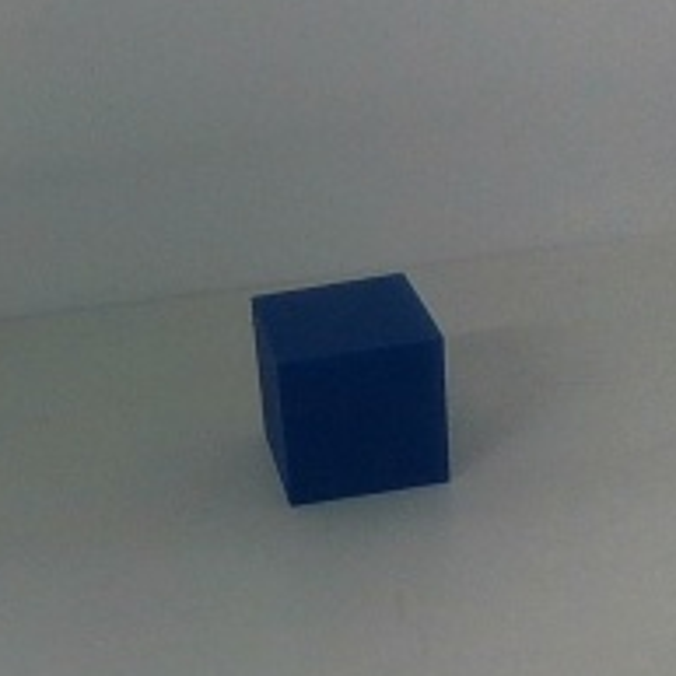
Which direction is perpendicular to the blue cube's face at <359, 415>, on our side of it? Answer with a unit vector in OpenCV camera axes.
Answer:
x=0.17, y=0.58, z=-0.79
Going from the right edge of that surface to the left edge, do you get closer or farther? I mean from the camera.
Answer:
Closer.
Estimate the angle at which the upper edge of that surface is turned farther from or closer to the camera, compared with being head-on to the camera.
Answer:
Closer to the camera by 39 degrees.
